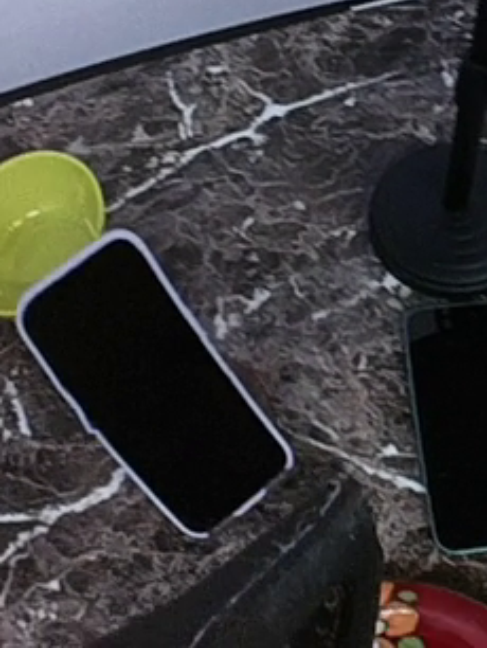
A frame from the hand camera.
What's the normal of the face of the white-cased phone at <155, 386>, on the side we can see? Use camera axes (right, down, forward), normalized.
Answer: (0.22, 0.24, -0.95)
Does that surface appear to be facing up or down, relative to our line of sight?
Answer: down
